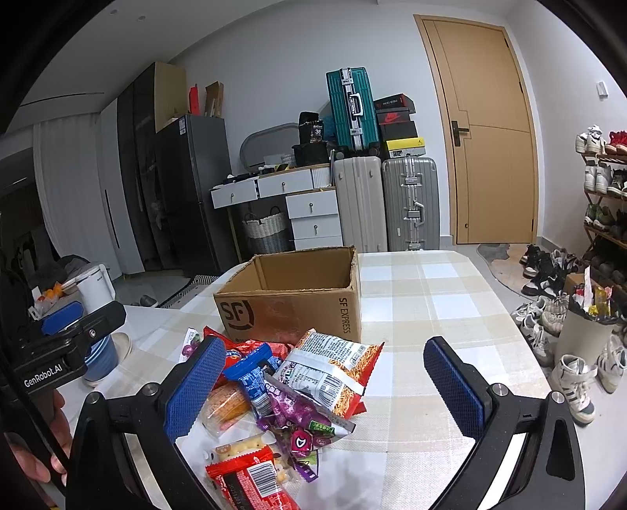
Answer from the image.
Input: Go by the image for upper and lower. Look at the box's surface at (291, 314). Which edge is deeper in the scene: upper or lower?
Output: The lower edge.
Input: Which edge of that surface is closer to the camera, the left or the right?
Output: The right edge.
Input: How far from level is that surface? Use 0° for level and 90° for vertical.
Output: 89°.
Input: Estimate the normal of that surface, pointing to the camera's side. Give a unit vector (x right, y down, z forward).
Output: (-0.21, 0.33, -0.92)
